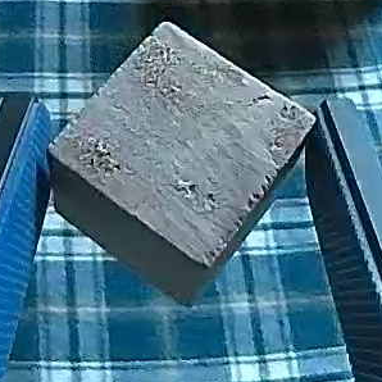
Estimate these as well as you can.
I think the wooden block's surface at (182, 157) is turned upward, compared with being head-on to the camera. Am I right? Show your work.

Normal (right, down, forward): x=0.04, y=-0.34, z=-0.94
Result: yes

